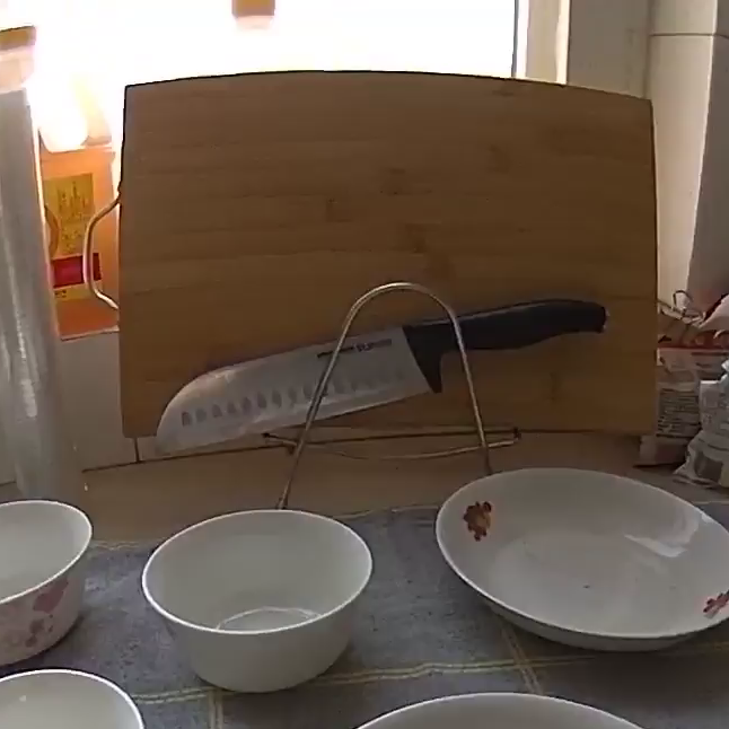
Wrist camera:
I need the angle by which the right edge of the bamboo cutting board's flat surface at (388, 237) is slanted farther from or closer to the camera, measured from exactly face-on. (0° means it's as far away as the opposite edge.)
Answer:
5 deg farther
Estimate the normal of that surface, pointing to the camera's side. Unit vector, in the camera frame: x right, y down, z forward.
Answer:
[0.06, -0.07, -1.00]
